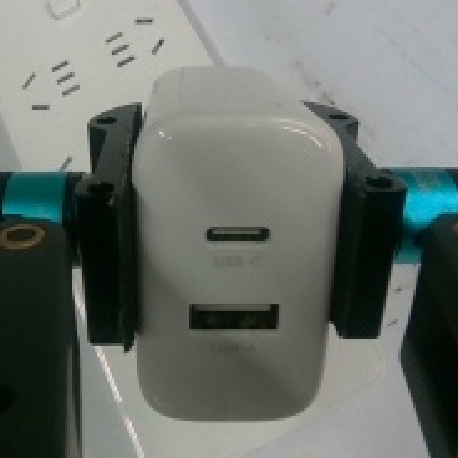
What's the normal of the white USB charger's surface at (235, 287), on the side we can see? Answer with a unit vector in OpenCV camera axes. x=0.05, y=0.42, z=-0.91
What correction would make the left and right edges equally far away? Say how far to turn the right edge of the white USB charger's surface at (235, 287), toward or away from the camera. turn it toward the camera by 4°
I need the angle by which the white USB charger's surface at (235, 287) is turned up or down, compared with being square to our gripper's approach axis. down by 1°
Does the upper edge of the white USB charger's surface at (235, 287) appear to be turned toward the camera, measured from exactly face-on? yes
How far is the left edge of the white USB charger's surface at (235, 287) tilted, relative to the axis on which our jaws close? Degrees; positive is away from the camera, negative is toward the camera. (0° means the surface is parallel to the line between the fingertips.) 3
